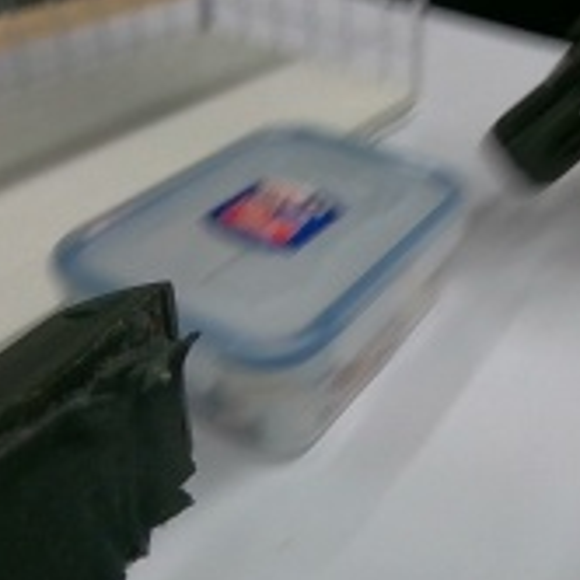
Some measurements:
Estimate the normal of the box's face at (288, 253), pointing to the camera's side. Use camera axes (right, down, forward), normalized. [-0.03, -0.79, -0.61]
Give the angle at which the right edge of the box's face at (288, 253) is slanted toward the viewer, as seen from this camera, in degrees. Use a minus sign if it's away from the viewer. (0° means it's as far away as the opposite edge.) 3
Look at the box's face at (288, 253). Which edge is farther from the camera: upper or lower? upper
